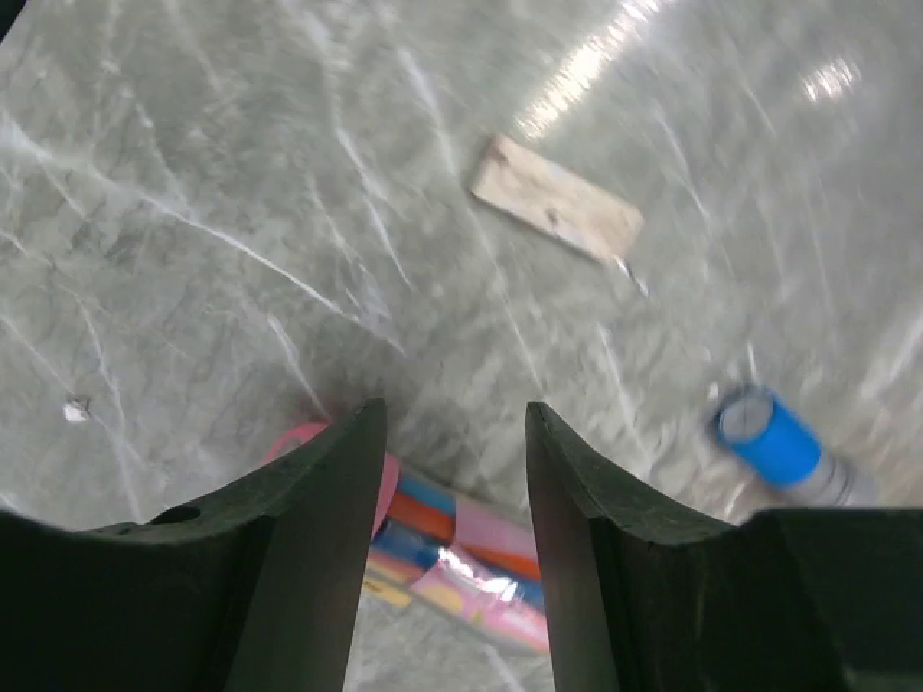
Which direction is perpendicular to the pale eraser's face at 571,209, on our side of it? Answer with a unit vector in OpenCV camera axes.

[0.11, 0.43, -0.90]

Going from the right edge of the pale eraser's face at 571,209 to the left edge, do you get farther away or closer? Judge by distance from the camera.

closer

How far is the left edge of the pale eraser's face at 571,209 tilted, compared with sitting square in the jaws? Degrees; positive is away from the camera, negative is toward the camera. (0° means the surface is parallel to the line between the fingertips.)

-8

